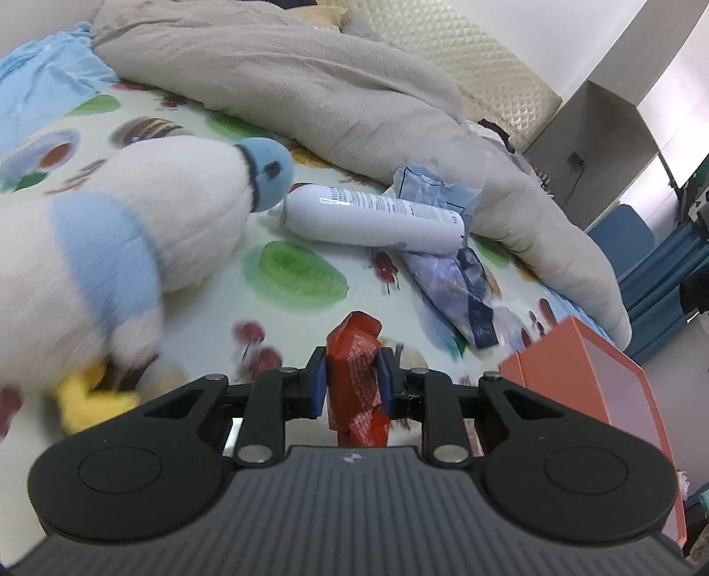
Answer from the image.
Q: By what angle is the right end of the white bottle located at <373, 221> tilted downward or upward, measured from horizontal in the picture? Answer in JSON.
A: {"direction": "down", "degrees": 9}
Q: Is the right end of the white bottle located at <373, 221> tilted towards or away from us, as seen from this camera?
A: away
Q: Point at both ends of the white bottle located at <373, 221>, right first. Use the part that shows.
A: <464, 238> and <281, 207>
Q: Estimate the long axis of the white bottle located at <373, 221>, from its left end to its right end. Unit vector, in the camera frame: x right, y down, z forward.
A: x=0.90, y=0.06, z=0.42
